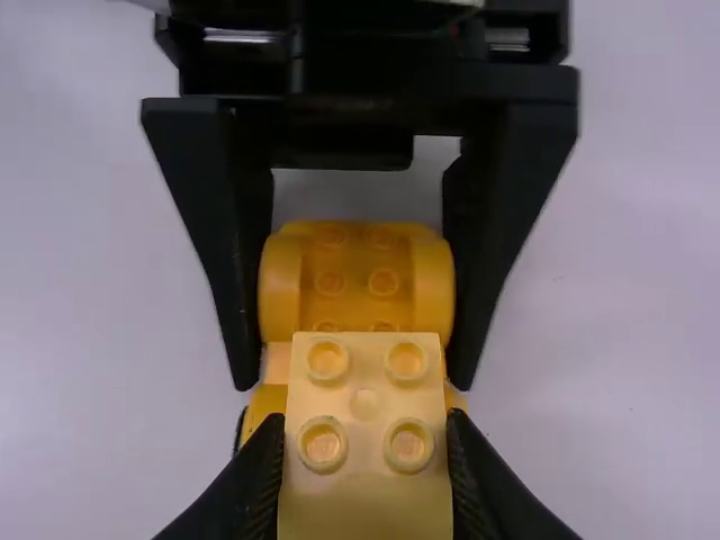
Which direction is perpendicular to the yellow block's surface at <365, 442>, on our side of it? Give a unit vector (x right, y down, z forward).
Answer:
(-0.02, -0.48, -0.88)
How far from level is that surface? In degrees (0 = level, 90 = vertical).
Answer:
1°
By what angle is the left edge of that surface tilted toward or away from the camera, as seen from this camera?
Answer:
0°
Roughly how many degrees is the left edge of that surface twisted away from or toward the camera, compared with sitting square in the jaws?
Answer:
0°
